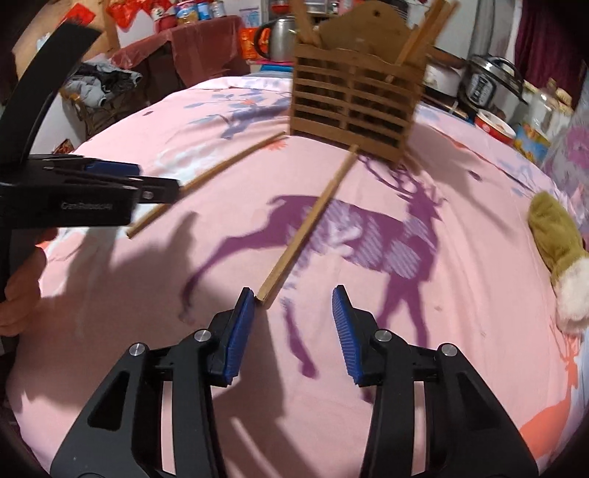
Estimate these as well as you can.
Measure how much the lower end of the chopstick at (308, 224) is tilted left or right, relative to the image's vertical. left by 33°
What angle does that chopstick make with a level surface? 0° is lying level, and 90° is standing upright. 1°
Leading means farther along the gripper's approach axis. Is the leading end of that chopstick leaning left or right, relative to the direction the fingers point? right
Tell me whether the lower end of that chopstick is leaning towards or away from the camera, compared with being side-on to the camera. towards the camera
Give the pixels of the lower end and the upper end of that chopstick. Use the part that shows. (258, 302) and (358, 146)
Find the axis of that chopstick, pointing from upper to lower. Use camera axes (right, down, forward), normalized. x=-0.45, y=0.69, z=-0.57
